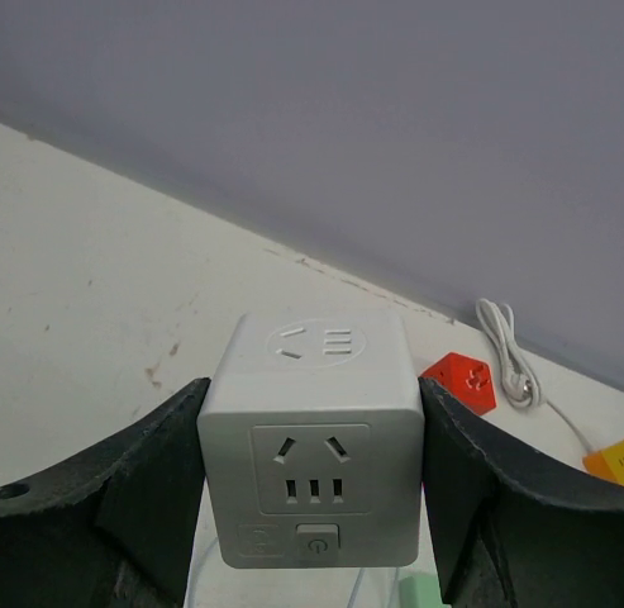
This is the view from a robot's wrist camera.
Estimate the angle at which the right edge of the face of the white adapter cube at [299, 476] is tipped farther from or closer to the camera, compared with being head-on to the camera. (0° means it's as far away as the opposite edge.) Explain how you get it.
Normal (right, down, forward): (-0.04, 0.33, -0.94)
Result: closer by 4 degrees

